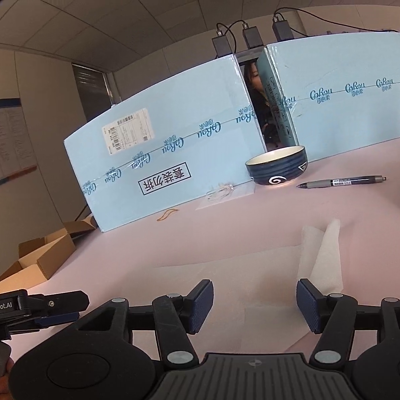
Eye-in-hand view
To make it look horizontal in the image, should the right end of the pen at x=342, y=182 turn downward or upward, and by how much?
Turn it 5 degrees down.
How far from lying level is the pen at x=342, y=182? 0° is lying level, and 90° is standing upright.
0 degrees.
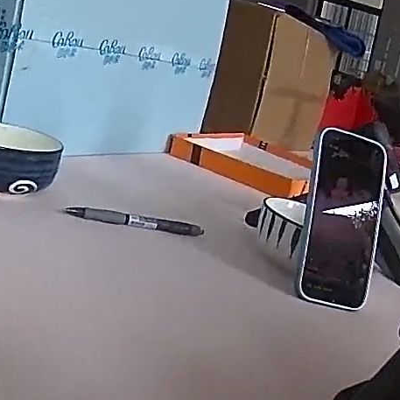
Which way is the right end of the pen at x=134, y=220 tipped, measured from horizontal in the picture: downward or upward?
Down.
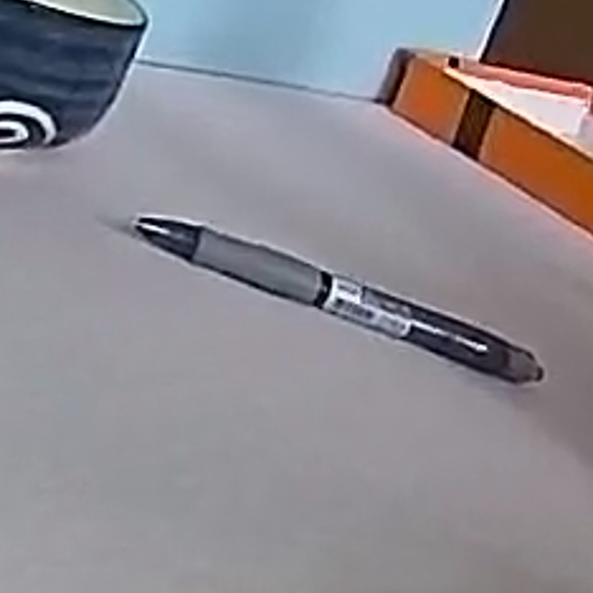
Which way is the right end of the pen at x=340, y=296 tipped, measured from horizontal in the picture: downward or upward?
Down.
